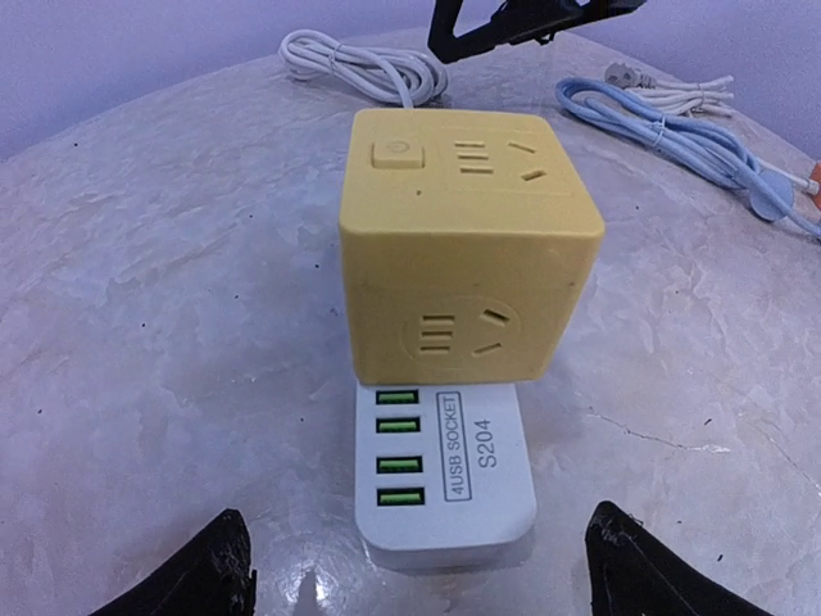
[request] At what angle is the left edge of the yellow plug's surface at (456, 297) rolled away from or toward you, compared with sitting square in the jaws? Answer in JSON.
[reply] {"direction": "toward", "degrees": 1}
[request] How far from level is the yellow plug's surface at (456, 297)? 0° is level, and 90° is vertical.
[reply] 90°.
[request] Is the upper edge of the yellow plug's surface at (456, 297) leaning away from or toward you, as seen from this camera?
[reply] Toward.
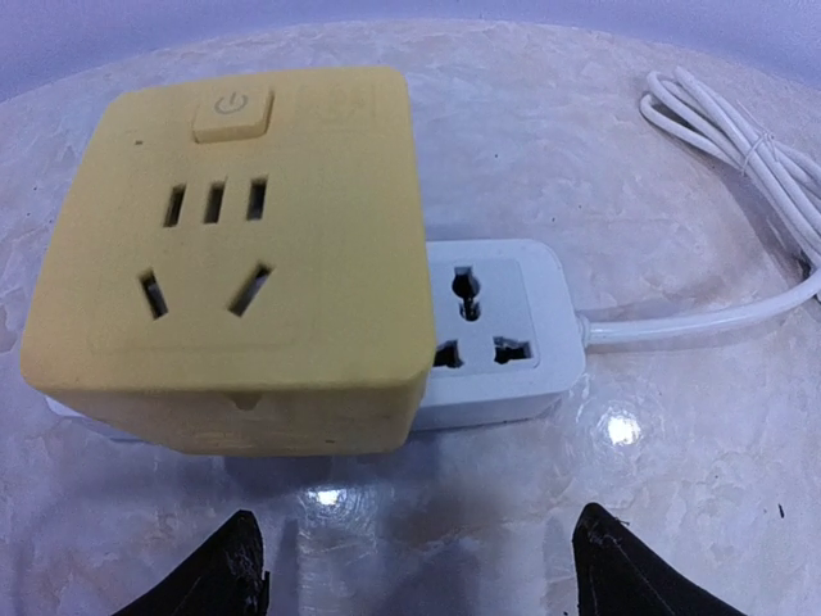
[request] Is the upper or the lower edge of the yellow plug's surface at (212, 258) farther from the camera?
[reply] Upper.
